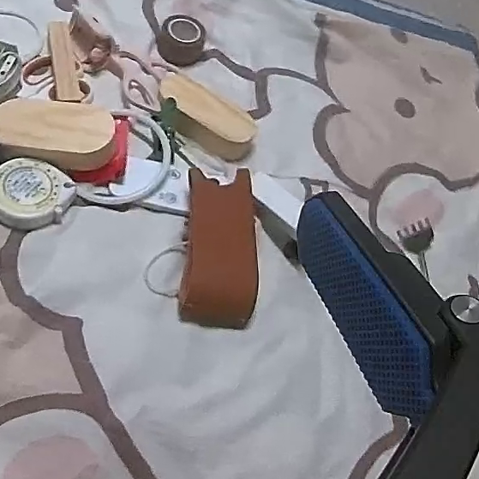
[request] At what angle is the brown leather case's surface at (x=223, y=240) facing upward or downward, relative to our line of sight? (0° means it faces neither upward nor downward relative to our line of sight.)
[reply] 27 degrees upward
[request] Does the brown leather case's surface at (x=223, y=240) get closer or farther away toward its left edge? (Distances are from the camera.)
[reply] closer
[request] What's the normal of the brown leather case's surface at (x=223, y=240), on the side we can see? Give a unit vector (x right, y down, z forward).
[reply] x=0.32, y=-0.44, z=-0.84
